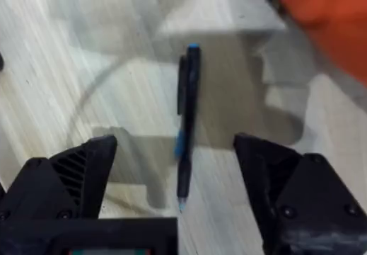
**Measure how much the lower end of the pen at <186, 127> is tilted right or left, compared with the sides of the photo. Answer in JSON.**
{"direction": "left", "degrees": 3}

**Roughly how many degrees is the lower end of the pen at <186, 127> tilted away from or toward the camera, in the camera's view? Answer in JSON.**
{"direction": "away", "degrees": 20}

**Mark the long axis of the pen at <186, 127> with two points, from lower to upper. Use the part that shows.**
<181, 211> and <191, 44>

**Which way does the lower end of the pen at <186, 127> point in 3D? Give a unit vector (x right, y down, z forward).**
(-0.05, 0.95, 0.31)

